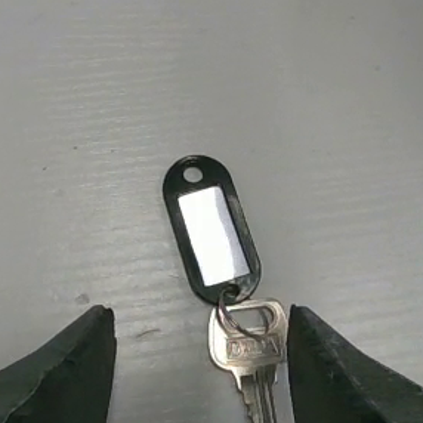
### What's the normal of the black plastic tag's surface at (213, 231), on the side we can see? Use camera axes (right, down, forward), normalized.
(0.13, -0.33, -0.93)

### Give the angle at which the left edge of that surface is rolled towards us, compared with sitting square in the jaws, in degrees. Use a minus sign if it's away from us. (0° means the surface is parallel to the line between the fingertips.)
8

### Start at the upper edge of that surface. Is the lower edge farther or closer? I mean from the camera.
closer

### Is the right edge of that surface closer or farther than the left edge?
farther

